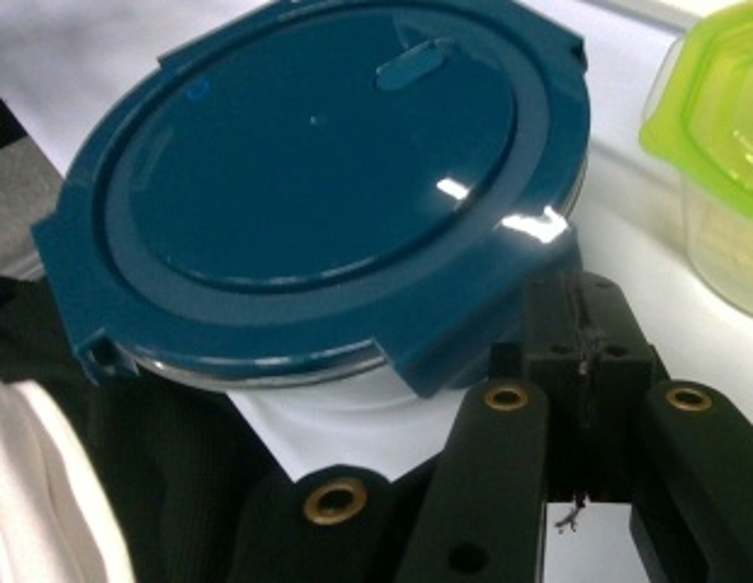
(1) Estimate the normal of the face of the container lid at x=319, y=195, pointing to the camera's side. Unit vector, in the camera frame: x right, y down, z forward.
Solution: x=-0.33, y=-0.51, z=-0.80
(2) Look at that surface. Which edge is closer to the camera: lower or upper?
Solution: The lower edge.
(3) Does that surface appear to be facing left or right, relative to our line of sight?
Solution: Left.
